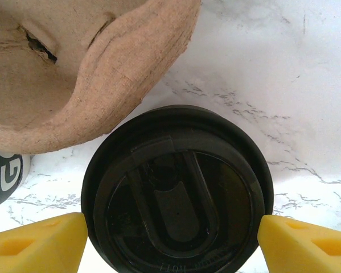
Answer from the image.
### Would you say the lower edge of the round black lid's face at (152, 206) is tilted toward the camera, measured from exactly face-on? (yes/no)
No.

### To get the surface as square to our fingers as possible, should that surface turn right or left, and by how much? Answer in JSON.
{"turn": "none", "degrees": 0}

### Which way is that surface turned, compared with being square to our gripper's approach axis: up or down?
Up.

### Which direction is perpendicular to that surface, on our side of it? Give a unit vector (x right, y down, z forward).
x=-0.02, y=0.18, z=-0.98

